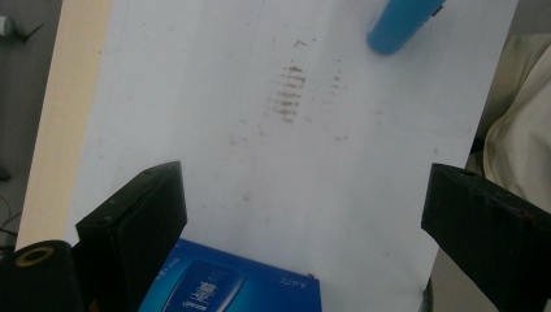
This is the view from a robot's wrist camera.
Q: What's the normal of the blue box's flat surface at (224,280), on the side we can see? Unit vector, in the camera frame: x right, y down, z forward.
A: (0.24, -0.97, -0.07)
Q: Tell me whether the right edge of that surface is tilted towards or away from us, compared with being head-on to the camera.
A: away from us
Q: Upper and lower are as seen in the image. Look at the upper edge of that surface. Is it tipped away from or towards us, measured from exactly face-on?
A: away from us
